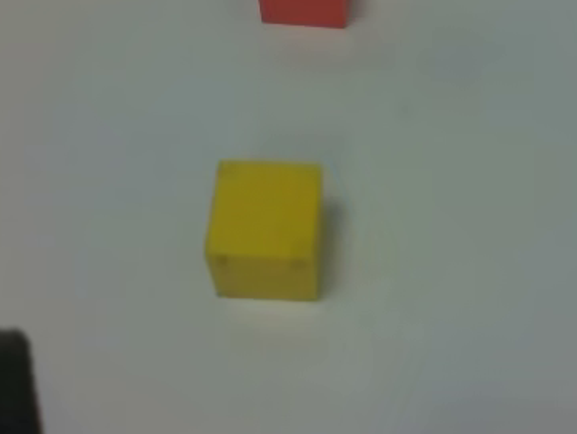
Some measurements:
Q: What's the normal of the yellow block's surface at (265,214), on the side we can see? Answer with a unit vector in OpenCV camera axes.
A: x=-0.04, y=-0.44, z=-0.90
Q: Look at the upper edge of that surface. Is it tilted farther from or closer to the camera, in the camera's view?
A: farther
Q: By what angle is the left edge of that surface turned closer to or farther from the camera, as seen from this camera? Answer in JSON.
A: {"direction": "farther", "degrees": 4}
